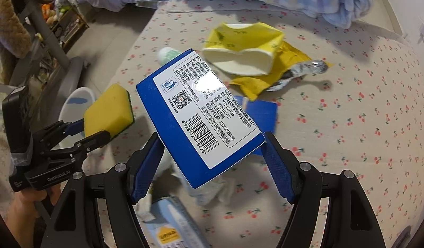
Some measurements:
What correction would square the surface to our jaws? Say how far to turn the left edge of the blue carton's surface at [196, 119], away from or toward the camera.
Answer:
turn it toward the camera by 7 degrees
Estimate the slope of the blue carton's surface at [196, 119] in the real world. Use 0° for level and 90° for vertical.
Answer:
6 degrees
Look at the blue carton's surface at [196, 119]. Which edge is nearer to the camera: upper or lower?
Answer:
lower
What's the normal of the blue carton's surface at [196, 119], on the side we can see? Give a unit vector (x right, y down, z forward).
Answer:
(-0.13, -0.19, -0.97)
